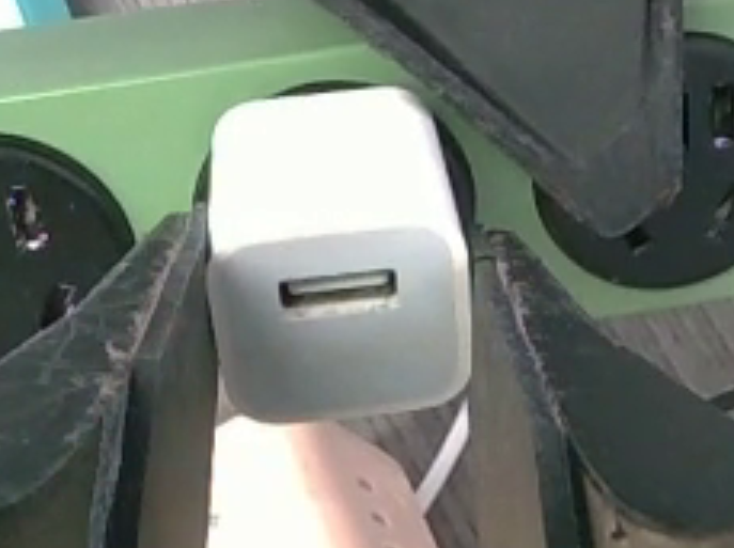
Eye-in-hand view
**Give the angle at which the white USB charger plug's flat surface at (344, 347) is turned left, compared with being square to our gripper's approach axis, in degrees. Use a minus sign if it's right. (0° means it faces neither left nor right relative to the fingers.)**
-4

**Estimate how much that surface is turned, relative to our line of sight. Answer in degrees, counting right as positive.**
3

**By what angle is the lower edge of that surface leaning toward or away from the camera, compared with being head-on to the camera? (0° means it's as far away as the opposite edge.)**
36° away

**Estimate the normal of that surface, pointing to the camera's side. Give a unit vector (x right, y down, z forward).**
(0.05, 0.54, -0.84)

